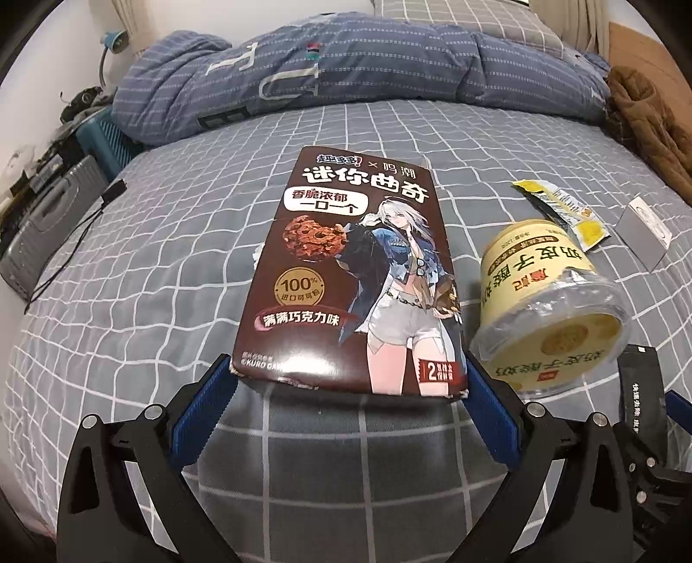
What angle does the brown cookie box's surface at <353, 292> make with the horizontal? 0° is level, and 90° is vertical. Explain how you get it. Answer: Normal (right, down, forward): (0.10, -0.55, -0.83)
Up: (-0.11, -0.65, -0.76)
Result: 14 degrees
